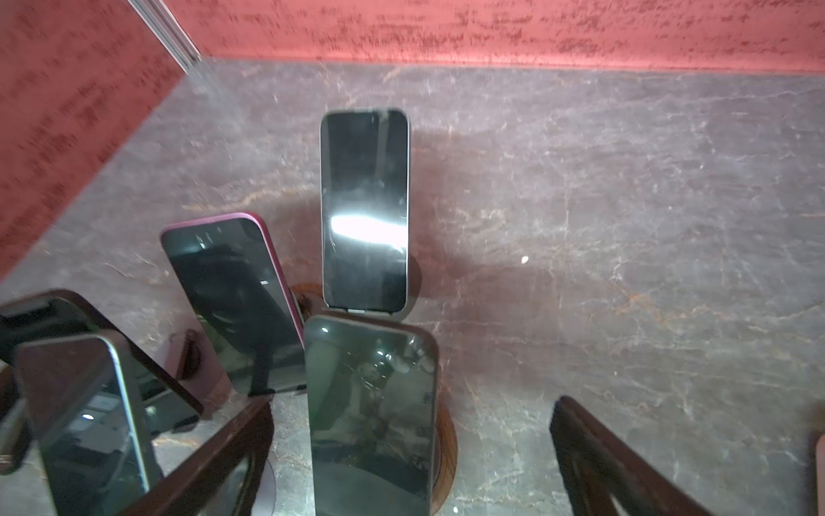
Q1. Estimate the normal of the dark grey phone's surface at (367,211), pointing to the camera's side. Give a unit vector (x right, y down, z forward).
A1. [-0.16, 0.14, -0.98]

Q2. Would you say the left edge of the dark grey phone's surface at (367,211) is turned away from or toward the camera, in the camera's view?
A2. away

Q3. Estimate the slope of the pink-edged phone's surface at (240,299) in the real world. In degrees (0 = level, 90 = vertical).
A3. 52°

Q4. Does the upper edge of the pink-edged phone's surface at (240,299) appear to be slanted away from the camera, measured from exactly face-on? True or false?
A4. false

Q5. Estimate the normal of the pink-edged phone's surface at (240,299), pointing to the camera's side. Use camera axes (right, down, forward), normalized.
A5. [0.02, 0.42, -0.91]

